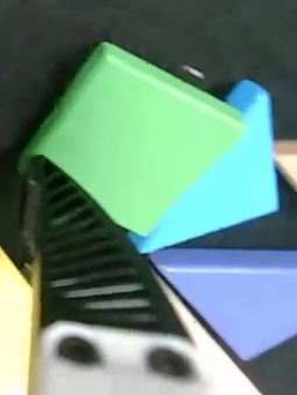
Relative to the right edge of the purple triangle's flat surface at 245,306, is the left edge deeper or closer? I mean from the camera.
Closer.

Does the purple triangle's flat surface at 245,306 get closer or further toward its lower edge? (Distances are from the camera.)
Further.

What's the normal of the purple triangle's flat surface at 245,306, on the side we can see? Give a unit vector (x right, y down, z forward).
(0.37, 0.56, -0.74)

